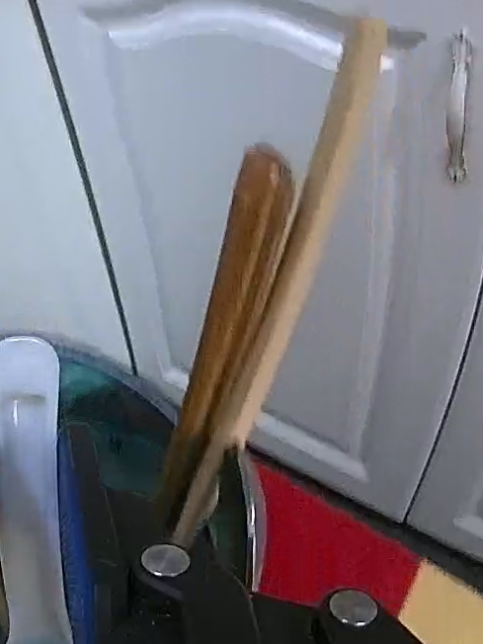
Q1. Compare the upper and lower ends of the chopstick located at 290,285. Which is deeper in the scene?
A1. lower

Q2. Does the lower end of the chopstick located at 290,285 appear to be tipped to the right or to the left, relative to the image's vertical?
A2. left

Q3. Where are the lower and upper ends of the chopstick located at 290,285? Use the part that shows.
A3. 172,541 and 372,18

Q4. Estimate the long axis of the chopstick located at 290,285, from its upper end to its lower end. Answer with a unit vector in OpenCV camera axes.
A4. (-0.32, 0.82, 0.48)

